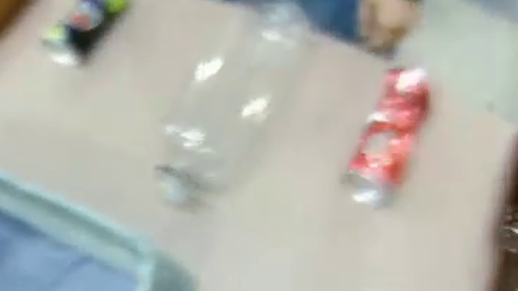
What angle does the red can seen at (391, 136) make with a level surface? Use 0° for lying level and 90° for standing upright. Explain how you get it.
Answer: Ends: lower (362, 204); upper (416, 66)
Axis, upper to lower (right, down, forward): x=-0.44, y=0.82, z=-0.37
Up: x=-0.06, y=-0.47, z=-0.88
Result: 1 degree
